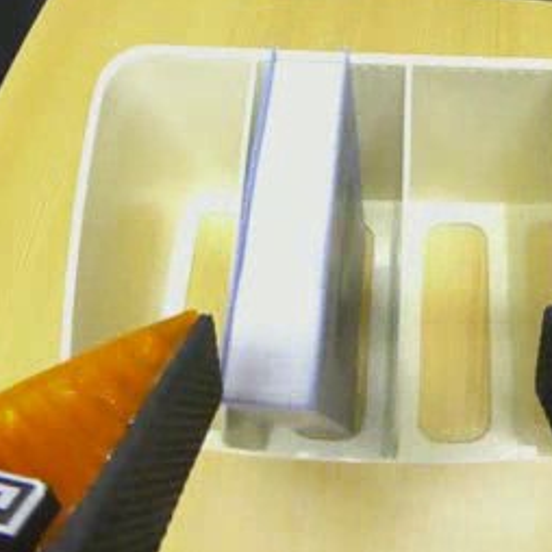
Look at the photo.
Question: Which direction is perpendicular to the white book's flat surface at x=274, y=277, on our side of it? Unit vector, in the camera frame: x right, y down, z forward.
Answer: (-0.08, -0.27, -0.96)

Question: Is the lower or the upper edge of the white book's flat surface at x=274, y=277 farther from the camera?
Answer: The upper edge.

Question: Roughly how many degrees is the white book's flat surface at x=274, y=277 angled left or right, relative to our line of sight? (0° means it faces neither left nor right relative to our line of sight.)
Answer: Left by 5°.

